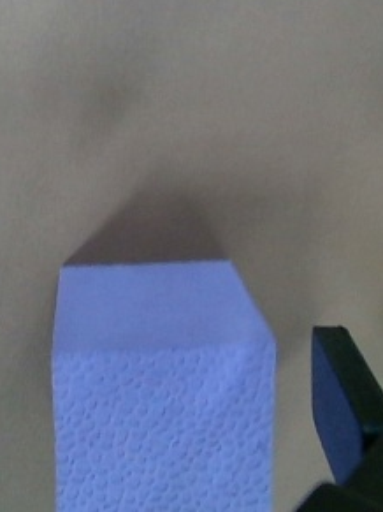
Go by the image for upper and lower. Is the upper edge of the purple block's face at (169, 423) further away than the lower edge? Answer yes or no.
No.
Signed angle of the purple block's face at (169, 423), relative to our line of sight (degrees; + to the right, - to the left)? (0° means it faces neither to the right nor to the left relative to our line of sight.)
7
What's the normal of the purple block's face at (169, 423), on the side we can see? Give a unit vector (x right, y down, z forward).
[0.13, 0.34, -0.93]
